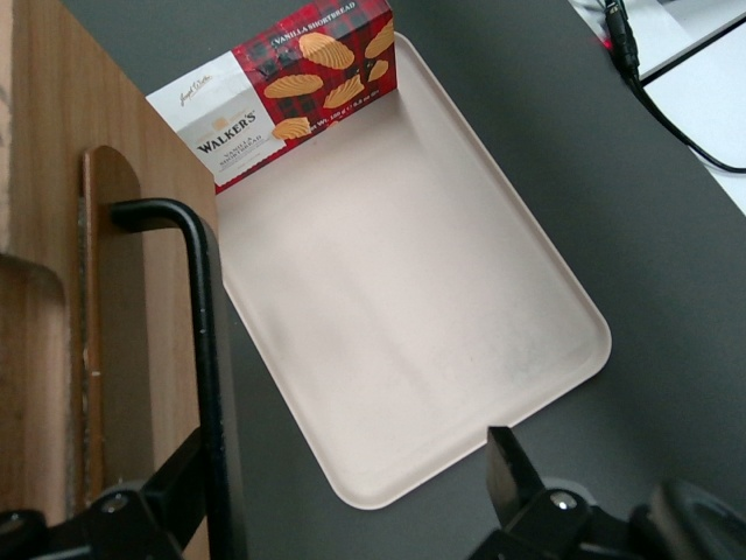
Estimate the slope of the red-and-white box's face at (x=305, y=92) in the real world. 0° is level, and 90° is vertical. 87°
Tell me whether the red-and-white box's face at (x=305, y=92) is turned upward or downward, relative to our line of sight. down
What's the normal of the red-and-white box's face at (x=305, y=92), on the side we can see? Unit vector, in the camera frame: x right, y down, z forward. [0.49, 0.84, -0.23]
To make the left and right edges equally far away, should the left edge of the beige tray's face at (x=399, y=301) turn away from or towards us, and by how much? 0°
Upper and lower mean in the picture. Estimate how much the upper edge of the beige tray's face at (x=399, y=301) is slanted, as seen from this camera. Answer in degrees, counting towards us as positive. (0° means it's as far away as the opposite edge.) -7
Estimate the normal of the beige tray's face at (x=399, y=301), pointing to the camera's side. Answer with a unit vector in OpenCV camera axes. [-0.06, -0.17, -0.98]
